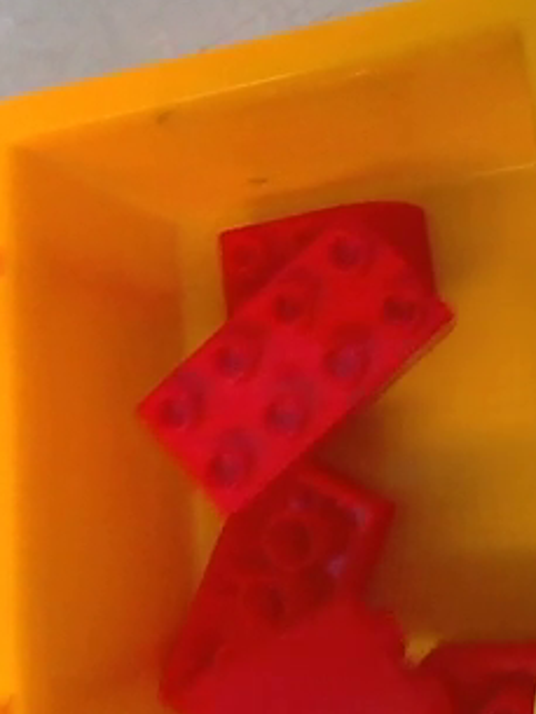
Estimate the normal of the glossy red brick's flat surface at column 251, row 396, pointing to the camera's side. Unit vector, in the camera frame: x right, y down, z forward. [-0.41, -0.11, -0.90]
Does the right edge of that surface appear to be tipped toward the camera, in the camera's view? Yes.
